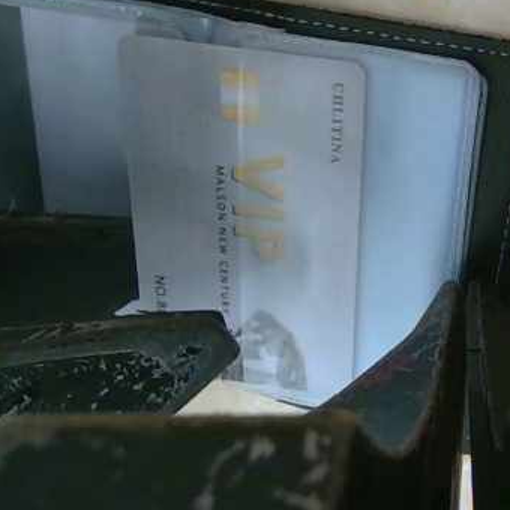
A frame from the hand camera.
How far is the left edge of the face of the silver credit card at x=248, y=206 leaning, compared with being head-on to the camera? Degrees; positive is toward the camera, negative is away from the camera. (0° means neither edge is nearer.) -27
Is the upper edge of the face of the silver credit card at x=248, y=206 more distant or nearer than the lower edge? Nearer
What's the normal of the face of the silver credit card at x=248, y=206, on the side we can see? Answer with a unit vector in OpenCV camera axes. [-0.42, 0.40, -0.82]
